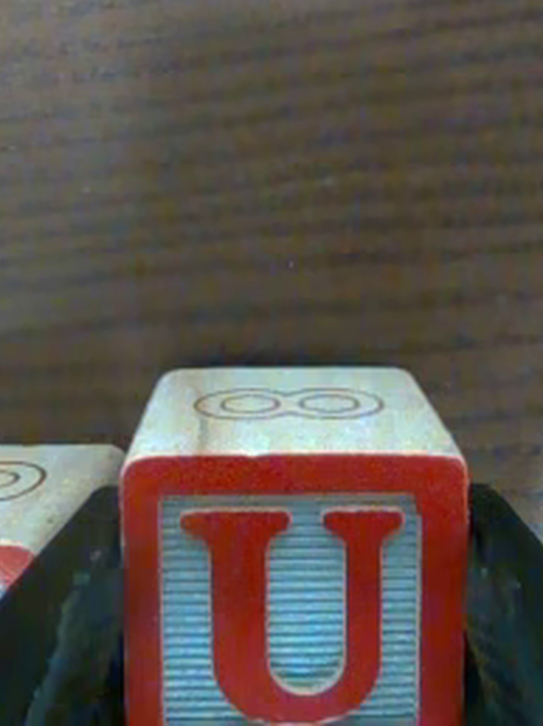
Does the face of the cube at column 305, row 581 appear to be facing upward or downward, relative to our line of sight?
Downward.
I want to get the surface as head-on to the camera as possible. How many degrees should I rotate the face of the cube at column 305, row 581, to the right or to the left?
0 degrees.
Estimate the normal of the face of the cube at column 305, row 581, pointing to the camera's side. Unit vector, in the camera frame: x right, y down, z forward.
x=-0.04, y=0.23, z=-0.97
